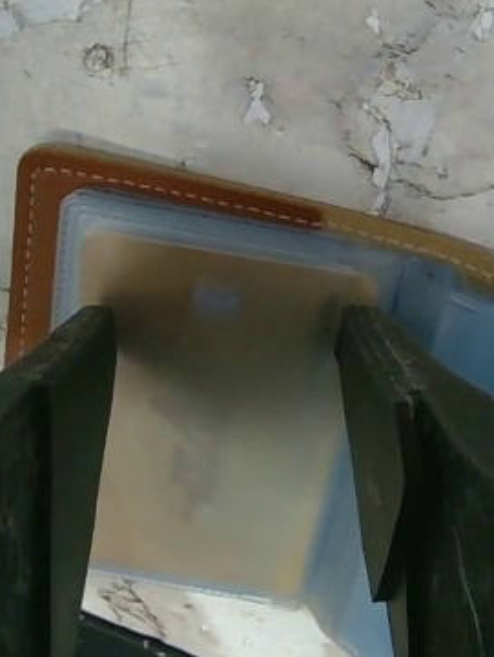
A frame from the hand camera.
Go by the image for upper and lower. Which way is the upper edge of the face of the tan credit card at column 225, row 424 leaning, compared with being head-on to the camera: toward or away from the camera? toward
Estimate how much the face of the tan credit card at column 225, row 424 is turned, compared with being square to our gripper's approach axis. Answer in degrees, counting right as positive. -6
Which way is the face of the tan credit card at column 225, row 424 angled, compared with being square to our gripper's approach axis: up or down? up
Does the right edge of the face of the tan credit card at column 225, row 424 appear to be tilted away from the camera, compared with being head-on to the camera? no
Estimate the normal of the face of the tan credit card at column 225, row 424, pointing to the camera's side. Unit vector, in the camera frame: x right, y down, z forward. (-0.10, 0.53, -0.84)
